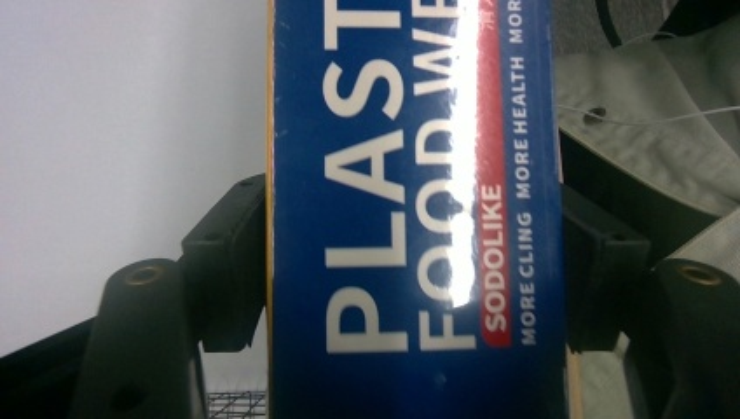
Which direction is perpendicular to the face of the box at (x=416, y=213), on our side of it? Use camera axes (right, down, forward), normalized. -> [0.03, -0.09, -1.00]
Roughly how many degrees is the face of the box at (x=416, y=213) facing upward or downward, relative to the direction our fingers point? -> Up by 23 deg.
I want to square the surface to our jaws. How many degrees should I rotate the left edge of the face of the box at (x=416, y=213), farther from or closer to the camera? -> Turn it farther from the camera by 2 deg.
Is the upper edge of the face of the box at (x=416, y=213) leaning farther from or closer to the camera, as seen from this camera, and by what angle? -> Farther by 5 deg.
